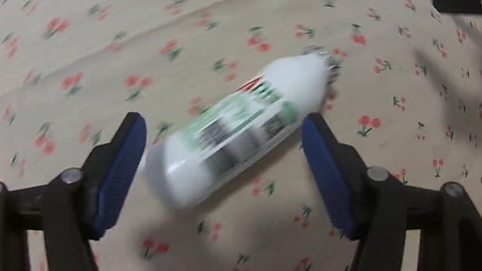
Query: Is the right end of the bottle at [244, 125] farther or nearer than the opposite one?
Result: farther
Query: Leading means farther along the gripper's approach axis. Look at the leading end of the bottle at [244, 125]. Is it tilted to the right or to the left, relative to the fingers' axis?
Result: right
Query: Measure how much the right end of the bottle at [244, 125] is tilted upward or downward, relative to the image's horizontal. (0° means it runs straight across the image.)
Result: up by 39°
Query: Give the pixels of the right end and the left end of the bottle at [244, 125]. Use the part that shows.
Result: [329, 51] and [154, 193]
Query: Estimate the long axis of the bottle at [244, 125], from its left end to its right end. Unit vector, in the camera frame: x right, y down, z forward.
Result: [0.76, -0.63, 0.19]
